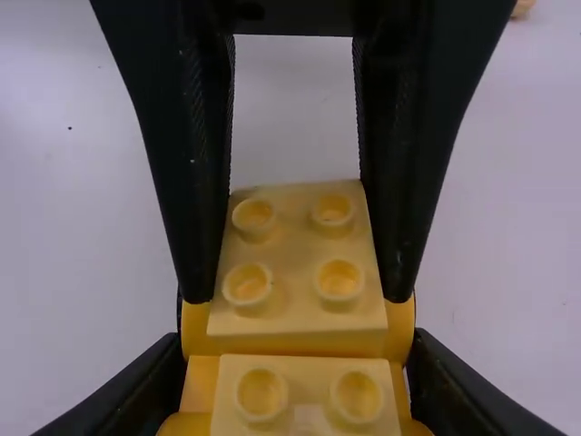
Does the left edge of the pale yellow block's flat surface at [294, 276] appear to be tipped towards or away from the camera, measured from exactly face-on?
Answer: away from the camera
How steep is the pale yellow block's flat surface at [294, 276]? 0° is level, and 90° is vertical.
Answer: 17 degrees
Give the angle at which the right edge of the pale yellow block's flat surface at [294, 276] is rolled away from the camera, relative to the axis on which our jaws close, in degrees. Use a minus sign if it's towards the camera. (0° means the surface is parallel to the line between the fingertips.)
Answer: -8
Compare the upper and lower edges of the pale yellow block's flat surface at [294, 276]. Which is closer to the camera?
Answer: the lower edge
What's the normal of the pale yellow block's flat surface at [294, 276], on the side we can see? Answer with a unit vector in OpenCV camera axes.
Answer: x=-0.15, y=-0.52, z=-0.84
